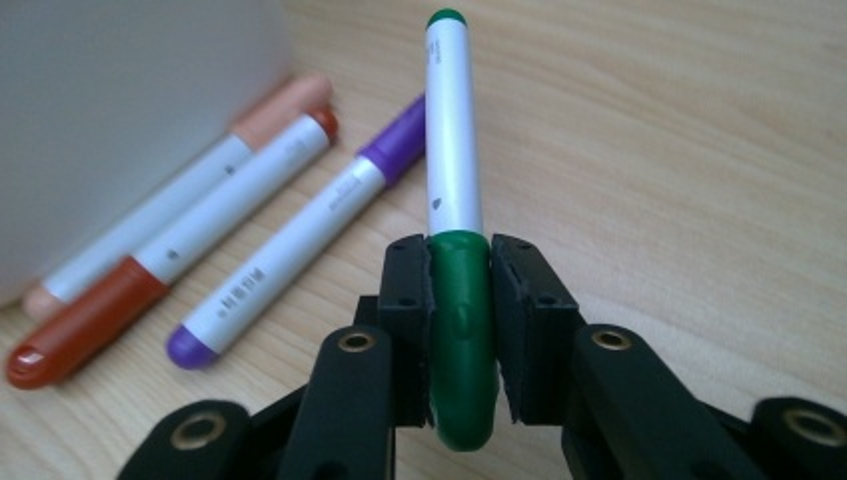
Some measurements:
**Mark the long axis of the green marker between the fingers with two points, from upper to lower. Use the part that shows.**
[446, 8] and [467, 449]

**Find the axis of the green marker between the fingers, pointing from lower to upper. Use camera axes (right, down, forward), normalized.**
(-0.01, -0.89, 0.45)

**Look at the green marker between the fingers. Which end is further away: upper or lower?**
Upper.

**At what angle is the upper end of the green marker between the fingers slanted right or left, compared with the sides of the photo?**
3 degrees left.

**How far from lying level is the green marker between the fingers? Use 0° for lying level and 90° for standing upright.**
4 degrees.

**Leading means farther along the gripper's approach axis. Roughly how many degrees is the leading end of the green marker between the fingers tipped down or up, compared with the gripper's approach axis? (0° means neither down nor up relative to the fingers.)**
45 degrees up.

